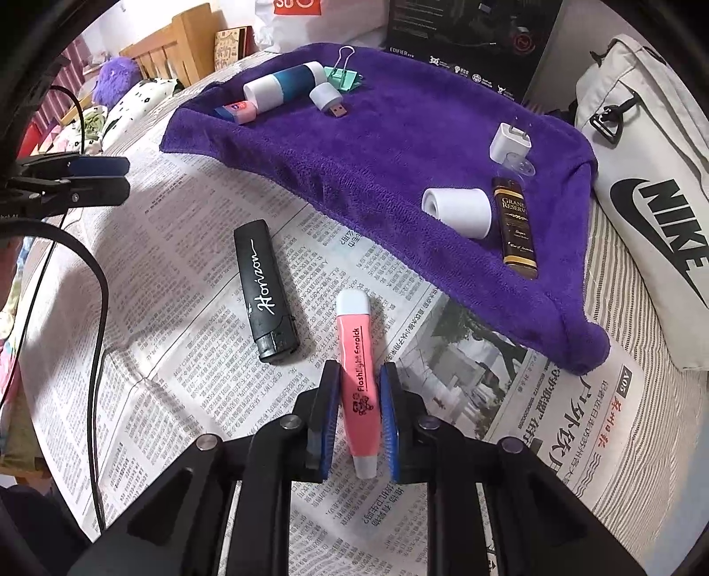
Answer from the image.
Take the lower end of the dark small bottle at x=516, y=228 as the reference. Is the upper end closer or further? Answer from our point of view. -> Further.
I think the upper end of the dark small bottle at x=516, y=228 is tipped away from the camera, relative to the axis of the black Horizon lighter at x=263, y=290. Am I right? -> Yes.
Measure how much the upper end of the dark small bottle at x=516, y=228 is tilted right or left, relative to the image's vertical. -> Left by 9°.
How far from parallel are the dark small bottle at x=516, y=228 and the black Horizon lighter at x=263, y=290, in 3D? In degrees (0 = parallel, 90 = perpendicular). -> 30°.
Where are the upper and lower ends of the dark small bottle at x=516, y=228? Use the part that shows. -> x=505, y=177 and x=522, y=280
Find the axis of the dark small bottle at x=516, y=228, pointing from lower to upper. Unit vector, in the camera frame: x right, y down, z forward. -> [0.19, -0.90, 0.40]
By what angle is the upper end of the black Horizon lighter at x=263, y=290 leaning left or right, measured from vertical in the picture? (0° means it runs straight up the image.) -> Left by 12°.
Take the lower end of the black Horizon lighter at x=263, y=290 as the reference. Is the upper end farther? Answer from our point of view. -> Yes.
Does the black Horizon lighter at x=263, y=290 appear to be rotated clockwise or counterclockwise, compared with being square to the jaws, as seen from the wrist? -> Counterclockwise.
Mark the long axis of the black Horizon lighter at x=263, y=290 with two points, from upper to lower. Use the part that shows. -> x=251, y=221 and x=280, y=359
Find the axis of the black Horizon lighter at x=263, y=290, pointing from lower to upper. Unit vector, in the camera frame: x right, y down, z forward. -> [-0.33, -0.87, 0.37]
